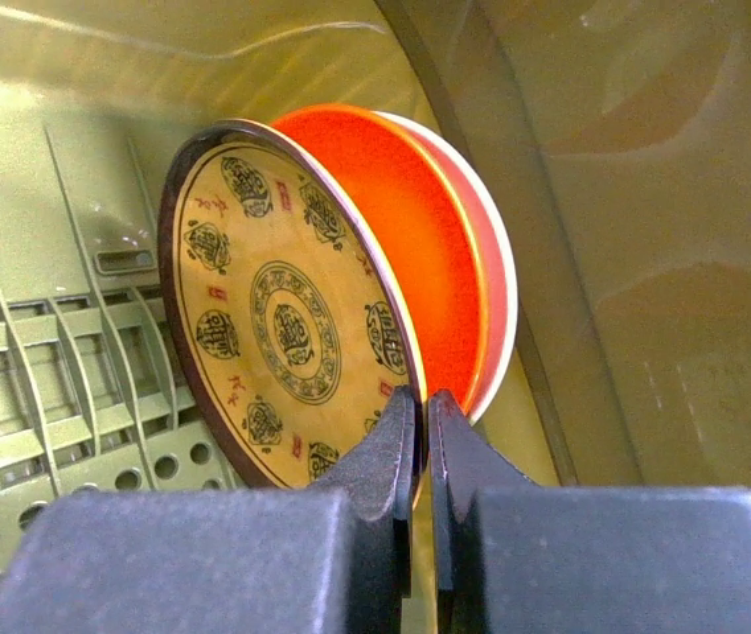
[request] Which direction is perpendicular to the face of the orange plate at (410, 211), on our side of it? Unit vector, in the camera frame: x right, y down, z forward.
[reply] x=-0.36, y=0.09, z=-0.93
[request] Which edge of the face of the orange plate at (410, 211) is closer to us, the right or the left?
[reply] right
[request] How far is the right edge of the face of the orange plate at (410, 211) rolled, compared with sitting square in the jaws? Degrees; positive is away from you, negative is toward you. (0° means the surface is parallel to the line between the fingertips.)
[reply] -15
